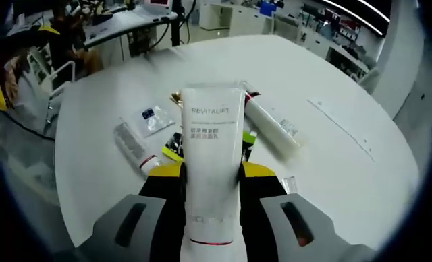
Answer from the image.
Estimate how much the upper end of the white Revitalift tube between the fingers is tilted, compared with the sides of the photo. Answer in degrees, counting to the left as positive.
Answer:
-2
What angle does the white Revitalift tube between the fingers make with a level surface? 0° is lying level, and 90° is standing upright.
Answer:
42 degrees
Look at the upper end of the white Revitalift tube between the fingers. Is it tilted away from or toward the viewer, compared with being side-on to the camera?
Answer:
toward the viewer
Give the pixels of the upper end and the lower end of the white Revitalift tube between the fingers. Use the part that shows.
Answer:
column 216, row 84 and column 210, row 247
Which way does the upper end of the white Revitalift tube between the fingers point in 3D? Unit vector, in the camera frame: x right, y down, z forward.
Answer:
[0.03, -0.99, -0.10]
